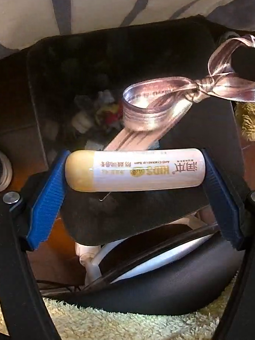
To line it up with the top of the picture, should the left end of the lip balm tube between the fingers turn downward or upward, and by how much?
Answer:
turn it 2° up
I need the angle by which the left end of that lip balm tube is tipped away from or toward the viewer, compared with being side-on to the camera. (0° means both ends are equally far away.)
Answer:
7° toward
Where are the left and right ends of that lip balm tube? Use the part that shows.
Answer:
[65, 171] and [205, 168]
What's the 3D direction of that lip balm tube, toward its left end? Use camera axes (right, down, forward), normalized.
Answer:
x=-1.00, y=0.02, z=-0.08
